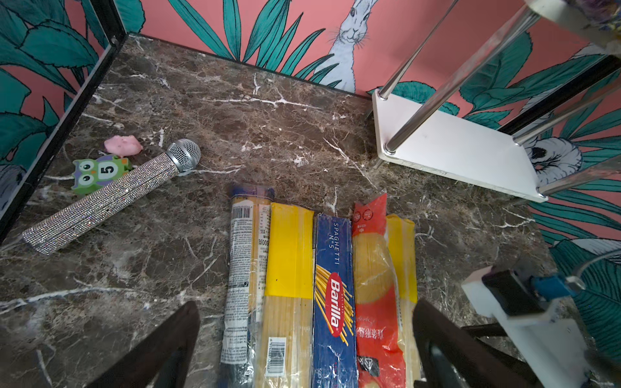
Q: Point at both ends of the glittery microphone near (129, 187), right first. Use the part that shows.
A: (197, 145) and (32, 246)
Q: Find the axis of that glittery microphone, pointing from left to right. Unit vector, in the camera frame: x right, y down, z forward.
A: (0.64, -0.60, 0.47)
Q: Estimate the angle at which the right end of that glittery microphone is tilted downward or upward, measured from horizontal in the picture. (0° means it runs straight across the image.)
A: 31° upward
